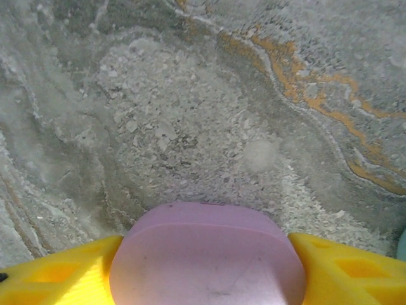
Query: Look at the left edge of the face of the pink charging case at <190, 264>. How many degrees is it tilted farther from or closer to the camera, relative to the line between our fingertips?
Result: Farther by 2 deg.
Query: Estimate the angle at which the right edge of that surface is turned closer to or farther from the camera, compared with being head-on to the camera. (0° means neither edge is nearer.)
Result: Closer by 5 deg.
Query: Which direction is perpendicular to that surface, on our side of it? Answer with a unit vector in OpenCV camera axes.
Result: x=-0.04, y=0.04, z=-1.00
